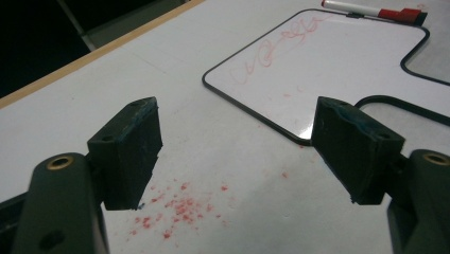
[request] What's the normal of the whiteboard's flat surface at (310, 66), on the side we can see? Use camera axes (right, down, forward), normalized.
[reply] (-0.21, -0.67, -0.71)
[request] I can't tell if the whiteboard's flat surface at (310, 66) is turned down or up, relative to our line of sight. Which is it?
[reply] Up
